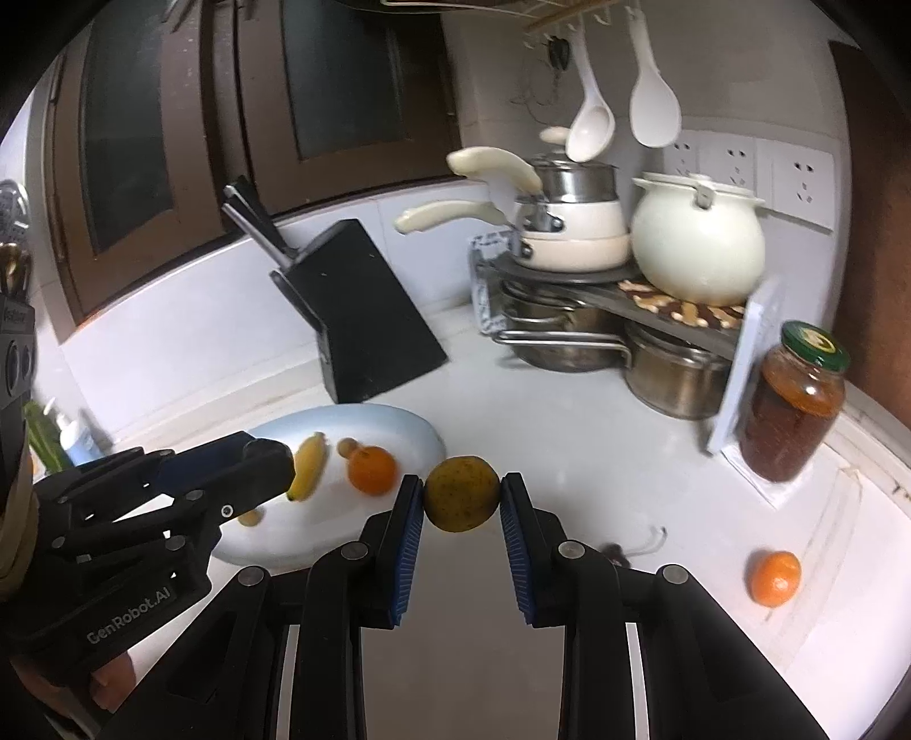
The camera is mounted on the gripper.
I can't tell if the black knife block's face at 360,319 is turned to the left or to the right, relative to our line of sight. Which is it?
right
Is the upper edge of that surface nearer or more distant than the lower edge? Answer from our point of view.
nearer
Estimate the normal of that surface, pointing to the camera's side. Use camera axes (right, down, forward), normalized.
x=0.52, y=0.39, z=-0.76
